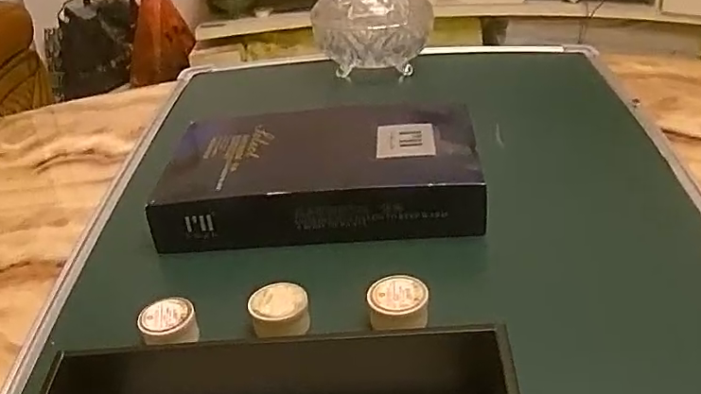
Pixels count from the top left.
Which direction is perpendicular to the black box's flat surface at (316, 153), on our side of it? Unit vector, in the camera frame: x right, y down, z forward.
[-0.09, -0.86, -0.51]
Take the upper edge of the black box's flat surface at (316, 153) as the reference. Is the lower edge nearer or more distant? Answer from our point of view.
Nearer.
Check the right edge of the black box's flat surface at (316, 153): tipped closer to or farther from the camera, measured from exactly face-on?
Closer.
